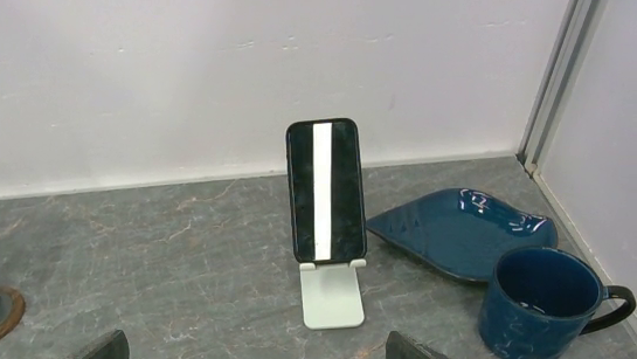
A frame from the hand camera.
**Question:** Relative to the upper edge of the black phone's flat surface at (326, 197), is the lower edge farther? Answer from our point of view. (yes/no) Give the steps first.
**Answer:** Normal (right, down, forward): (0.00, -0.23, -0.97)
Result: no

